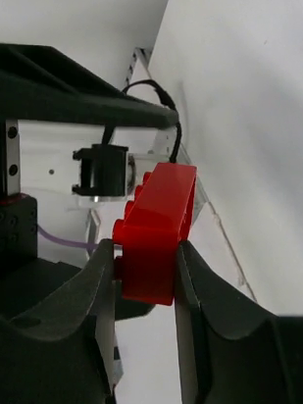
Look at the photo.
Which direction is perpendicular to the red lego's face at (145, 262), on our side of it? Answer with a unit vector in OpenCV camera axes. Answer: x=-0.12, y=0.28, z=-0.95
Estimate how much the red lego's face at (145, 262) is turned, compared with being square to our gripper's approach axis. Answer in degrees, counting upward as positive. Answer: 35
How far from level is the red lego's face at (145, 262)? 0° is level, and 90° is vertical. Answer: 62 deg
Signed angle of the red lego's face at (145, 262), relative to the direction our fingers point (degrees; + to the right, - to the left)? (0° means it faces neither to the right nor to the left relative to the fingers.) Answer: -8
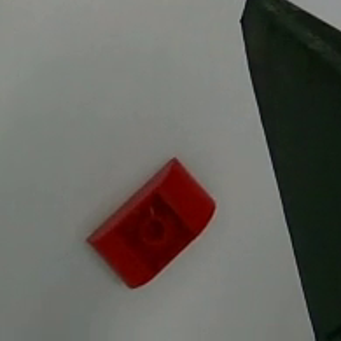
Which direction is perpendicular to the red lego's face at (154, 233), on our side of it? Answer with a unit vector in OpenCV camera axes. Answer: x=0.08, y=0.23, z=-0.97
